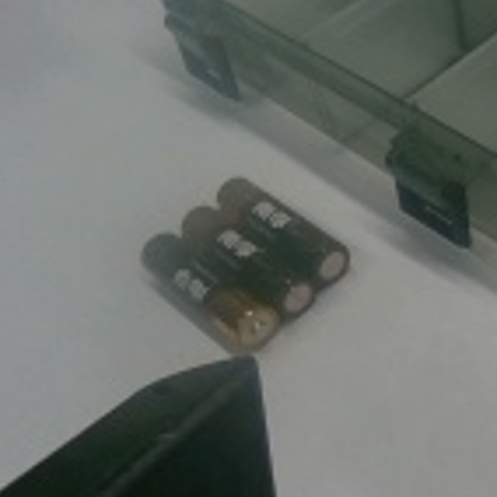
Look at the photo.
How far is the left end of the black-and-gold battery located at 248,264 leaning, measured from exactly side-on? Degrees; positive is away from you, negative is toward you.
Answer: 40
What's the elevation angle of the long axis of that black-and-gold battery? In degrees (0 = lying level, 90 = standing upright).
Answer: 4 deg
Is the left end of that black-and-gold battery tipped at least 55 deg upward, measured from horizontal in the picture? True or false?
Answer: False
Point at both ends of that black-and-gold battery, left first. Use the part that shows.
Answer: 184,218 and 308,307
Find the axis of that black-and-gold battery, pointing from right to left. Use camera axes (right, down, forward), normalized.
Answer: x=-0.61, y=-0.46, z=0.64
